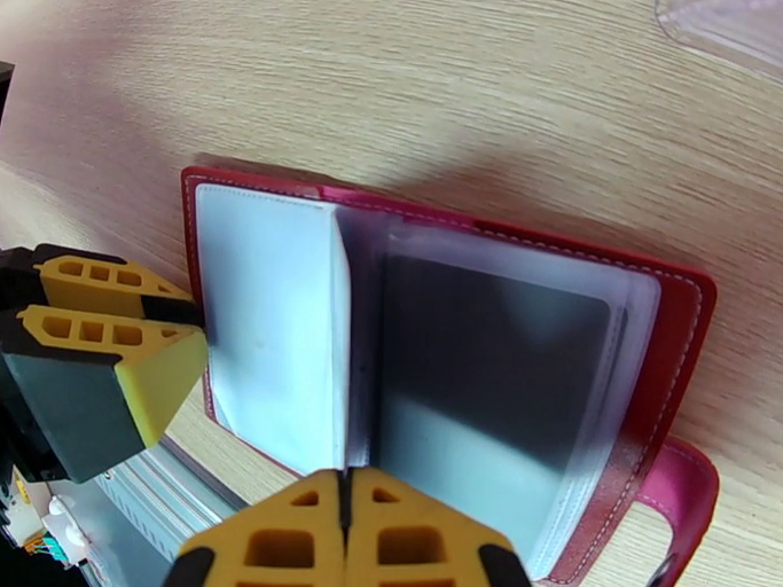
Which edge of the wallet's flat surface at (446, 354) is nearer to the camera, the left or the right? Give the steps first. Normal (right, down, forward): [-0.50, 0.29, -0.82]
Result: the right edge
